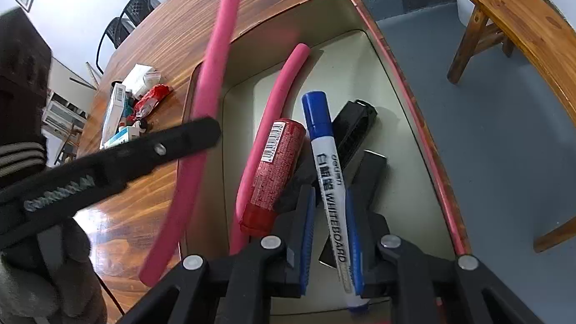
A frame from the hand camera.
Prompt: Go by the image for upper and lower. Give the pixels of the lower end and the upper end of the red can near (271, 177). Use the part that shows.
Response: (251, 235) and (293, 120)

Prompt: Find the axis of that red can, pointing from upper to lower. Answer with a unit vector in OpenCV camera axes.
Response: (-0.34, 0.93, -0.13)

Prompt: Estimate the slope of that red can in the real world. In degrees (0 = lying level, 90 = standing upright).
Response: 1°

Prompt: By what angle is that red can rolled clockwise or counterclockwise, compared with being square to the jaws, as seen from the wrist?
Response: 21° clockwise

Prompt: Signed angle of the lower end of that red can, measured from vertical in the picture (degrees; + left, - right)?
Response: 20

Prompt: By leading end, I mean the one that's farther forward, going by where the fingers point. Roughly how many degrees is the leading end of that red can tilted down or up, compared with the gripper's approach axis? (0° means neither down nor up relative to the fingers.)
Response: 56° up

